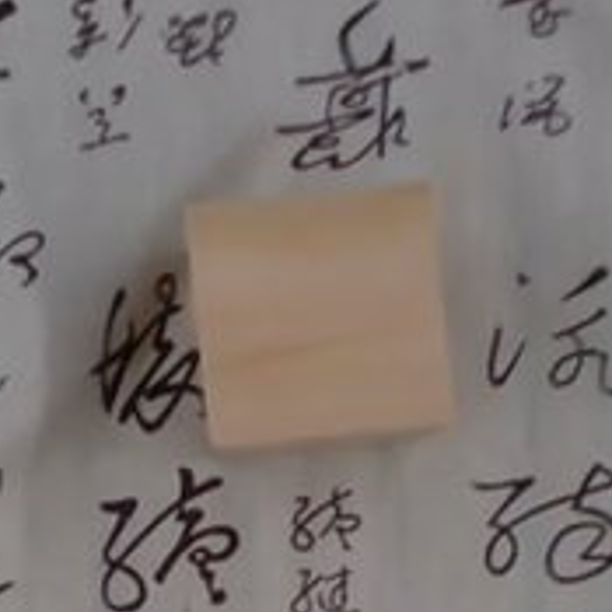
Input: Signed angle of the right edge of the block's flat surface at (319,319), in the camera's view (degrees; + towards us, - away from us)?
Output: -5
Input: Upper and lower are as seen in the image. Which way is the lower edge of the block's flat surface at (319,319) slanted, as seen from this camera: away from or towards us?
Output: towards
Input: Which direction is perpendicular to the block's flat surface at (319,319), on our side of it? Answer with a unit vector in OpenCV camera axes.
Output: x=0.07, y=-0.15, z=-0.99
